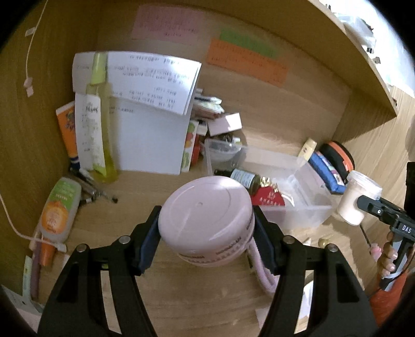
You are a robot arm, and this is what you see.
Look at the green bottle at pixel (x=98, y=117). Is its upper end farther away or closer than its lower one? closer
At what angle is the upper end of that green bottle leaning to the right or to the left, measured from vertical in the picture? left by 3 degrees
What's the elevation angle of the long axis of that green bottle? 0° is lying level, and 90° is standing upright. 86 degrees
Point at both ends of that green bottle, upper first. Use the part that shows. (x=101, y=52) and (x=107, y=182)
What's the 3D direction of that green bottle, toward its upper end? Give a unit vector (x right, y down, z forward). x=0.21, y=-0.81, z=-0.55
